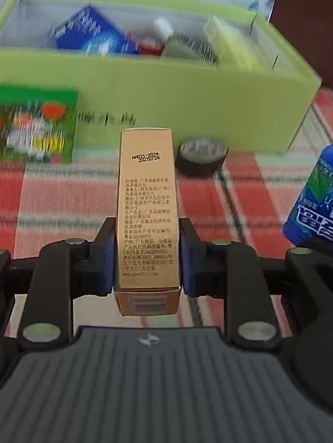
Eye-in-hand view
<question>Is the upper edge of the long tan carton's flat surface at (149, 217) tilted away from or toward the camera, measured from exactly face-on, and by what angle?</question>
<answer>28 degrees away</answer>
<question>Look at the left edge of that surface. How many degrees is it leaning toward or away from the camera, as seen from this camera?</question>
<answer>5 degrees away</answer>
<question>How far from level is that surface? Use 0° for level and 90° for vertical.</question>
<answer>16 degrees</answer>
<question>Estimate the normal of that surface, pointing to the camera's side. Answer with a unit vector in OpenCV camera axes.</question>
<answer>x=-0.03, y=-0.47, z=-0.88</answer>
